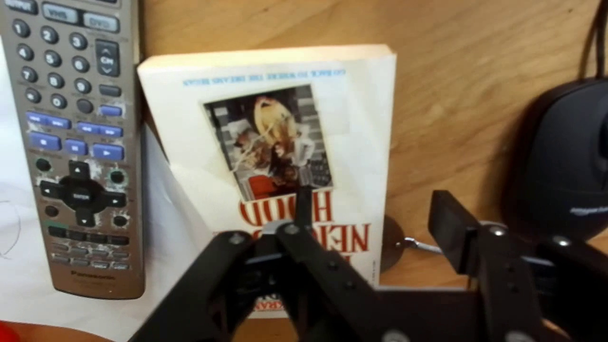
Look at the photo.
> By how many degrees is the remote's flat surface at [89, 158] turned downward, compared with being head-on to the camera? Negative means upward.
33
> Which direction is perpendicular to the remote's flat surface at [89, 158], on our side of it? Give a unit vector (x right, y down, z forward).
(0.03, 0.51, -0.86)
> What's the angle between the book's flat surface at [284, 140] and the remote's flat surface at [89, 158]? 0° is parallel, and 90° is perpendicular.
4 degrees
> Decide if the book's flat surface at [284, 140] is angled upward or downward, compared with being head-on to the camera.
down
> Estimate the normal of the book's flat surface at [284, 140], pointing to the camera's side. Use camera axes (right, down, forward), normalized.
(0.02, 0.57, -0.82)
